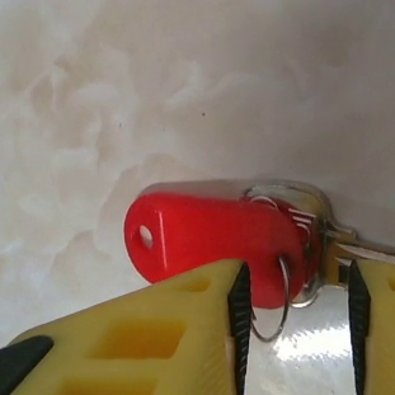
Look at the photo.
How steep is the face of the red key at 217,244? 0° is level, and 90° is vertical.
3°
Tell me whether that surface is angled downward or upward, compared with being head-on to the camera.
down
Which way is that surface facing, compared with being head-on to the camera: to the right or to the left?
left
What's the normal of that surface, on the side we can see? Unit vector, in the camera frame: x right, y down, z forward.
x=-0.62, y=0.28, z=-0.73
